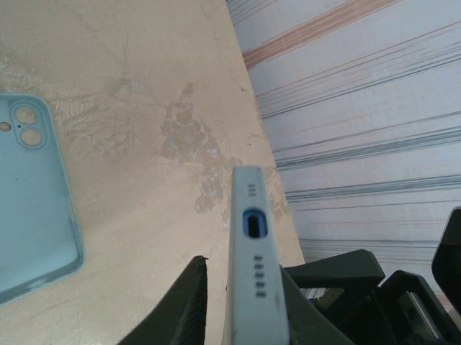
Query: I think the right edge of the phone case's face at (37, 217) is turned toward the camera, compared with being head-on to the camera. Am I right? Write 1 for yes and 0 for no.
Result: 0
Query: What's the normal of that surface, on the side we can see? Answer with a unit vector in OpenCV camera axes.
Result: [0.77, -0.12, -0.63]
